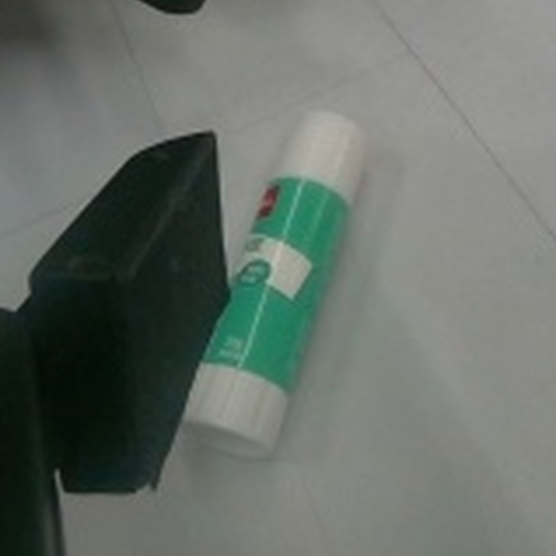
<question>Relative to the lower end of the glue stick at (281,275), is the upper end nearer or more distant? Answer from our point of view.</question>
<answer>more distant</answer>
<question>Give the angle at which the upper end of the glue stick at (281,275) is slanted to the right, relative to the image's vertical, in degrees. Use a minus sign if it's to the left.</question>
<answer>19</answer>
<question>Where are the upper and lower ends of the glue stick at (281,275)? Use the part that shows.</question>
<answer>(337,116) and (220,448)</answer>
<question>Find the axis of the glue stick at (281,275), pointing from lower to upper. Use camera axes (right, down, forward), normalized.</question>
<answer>x=0.30, y=-0.87, z=0.40</answer>
